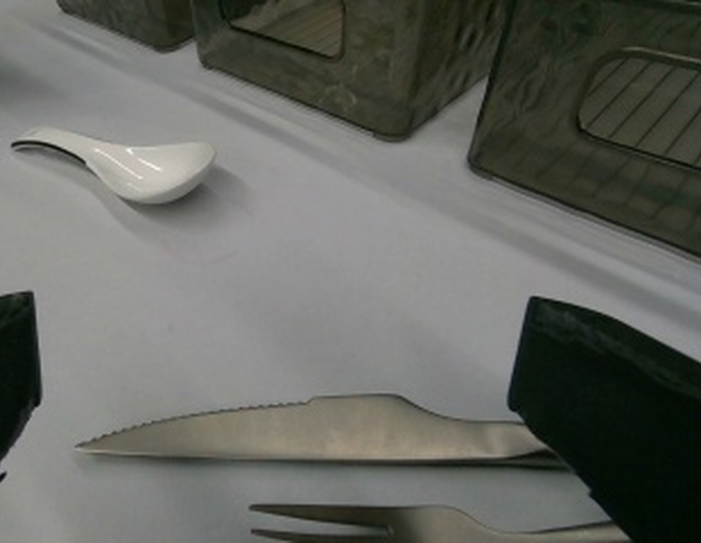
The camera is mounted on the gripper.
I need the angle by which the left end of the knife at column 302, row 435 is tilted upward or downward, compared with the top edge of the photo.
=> 0 degrees
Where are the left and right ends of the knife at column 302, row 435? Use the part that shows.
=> column 79, row 436 and column 557, row 434
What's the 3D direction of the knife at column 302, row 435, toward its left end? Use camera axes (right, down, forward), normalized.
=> x=-0.99, y=0.05, z=-0.10
